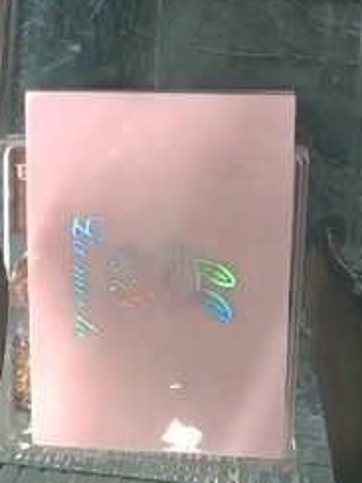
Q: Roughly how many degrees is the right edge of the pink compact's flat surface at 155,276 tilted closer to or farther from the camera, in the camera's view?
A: closer by 7°
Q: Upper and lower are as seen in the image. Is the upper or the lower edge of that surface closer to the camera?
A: upper
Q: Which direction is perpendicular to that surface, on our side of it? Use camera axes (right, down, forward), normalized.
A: (-0.08, 0.25, -0.96)
